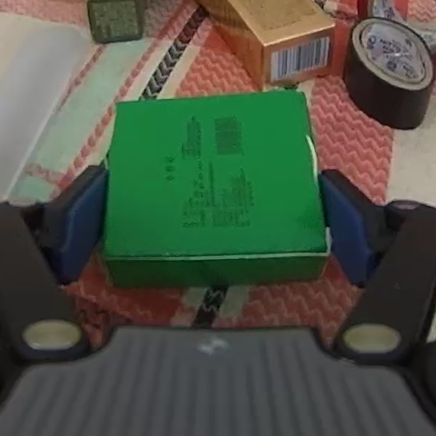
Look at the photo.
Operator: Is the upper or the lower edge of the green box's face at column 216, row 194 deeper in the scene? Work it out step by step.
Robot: Normal (right, down, forward): x=-0.05, y=-0.51, z=-0.86
Result: the upper edge
